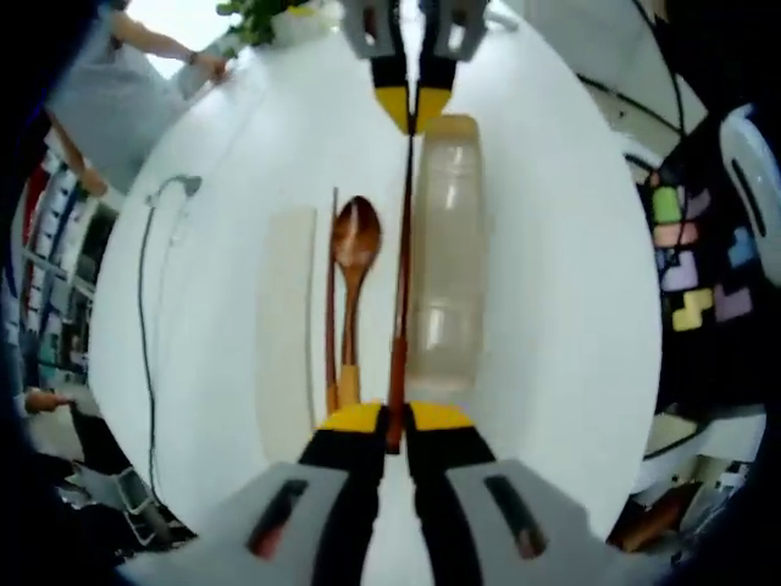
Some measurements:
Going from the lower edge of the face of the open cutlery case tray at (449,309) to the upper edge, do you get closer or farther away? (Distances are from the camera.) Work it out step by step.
Normal (right, down, forward): x=-0.19, y=-0.27, z=-0.94
Result: farther away
